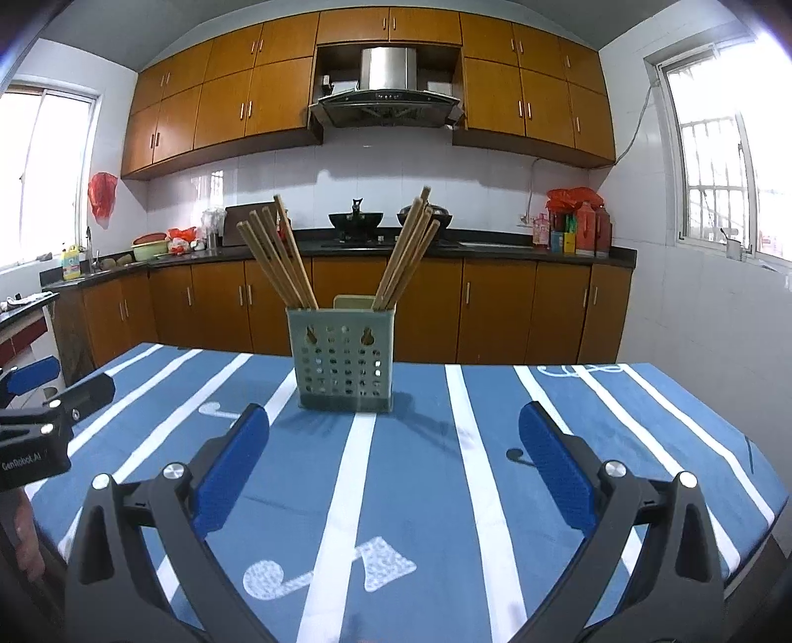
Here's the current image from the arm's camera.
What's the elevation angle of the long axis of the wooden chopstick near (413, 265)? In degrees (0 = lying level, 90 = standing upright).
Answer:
59 deg
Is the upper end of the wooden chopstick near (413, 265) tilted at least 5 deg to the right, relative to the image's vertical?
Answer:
Yes
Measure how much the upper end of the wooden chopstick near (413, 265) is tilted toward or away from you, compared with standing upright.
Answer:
Toward me by 22 deg
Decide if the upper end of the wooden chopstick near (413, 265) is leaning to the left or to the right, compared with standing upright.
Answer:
To the right
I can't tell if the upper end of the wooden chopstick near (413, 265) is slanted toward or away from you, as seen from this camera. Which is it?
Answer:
Toward me
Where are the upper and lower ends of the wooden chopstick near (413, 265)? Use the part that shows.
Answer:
(437, 220) and (388, 311)
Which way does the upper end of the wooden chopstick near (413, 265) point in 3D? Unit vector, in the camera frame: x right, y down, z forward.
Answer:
(0.39, -0.70, -0.60)
